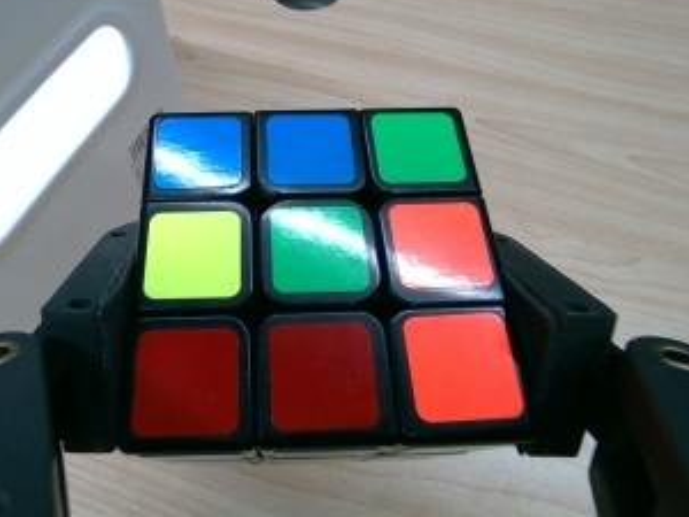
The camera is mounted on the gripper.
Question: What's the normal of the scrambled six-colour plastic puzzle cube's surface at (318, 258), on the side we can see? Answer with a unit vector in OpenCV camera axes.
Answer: x=0.14, y=-0.40, z=-0.91

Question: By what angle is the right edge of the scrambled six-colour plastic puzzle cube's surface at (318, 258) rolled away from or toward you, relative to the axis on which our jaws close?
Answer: 1 degree toward

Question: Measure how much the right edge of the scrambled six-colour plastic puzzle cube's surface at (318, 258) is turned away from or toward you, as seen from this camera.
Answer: 6 degrees away

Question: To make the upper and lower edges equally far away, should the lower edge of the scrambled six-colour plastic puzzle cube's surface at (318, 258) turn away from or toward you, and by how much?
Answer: turn it 24 degrees away from me

